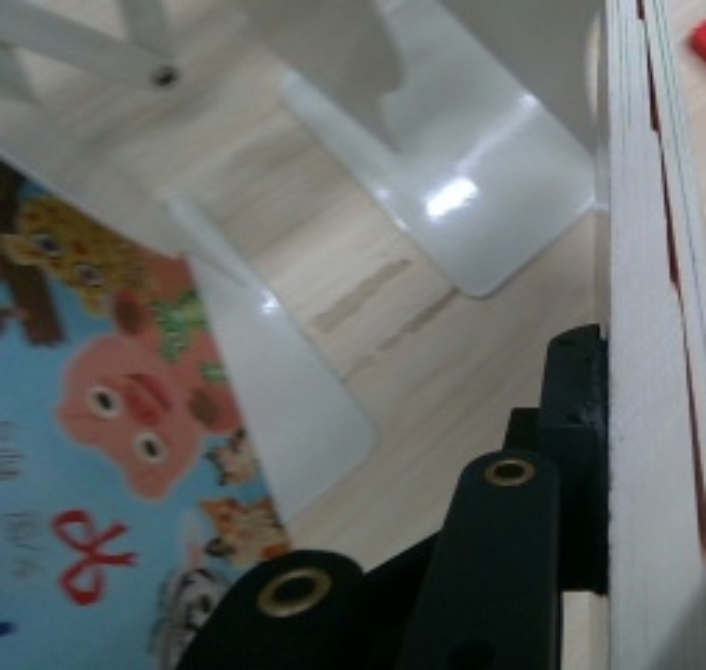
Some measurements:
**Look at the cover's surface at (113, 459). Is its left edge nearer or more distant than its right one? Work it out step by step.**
Normal (right, down, forward): x=0.85, y=-0.41, z=-0.32
Result: Nearer.

